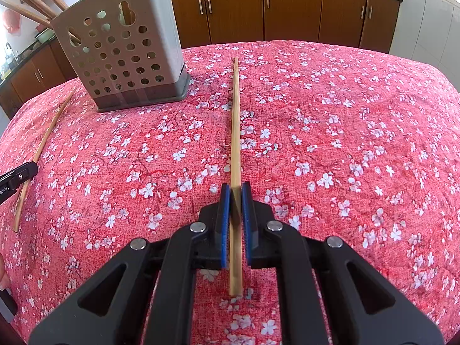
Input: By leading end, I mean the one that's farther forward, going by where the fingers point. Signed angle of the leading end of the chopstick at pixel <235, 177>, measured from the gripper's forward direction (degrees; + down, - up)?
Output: -34
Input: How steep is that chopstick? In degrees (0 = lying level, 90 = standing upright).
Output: 1°.
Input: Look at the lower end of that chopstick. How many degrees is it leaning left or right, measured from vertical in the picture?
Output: 0°.
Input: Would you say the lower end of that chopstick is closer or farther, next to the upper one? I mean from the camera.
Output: Closer.
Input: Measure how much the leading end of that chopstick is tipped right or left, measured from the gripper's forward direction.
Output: 0°.
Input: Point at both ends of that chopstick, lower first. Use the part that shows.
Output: <236, 296> and <236, 57>
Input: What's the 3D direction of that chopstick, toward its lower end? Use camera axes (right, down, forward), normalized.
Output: [-0.02, 0.85, -0.53]
